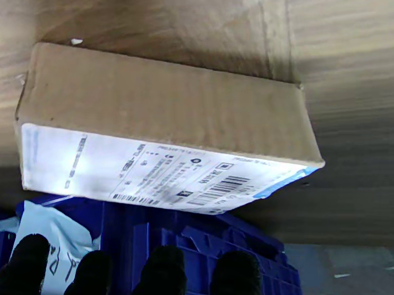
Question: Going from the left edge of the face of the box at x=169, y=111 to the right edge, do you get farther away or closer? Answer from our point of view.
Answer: Farther away

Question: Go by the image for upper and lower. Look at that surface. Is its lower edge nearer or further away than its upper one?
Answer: Nearer

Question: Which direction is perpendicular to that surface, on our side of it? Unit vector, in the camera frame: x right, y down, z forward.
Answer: (0.45, -0.47, -0.76)

